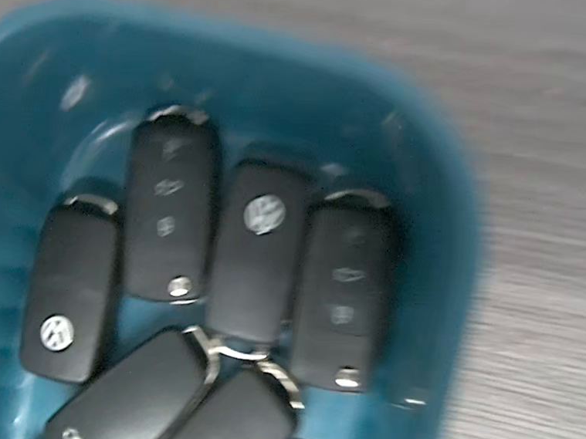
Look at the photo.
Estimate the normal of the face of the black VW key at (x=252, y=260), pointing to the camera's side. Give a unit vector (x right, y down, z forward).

(-0.13, -0.11, -0.99)

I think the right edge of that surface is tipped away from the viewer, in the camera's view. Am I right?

No

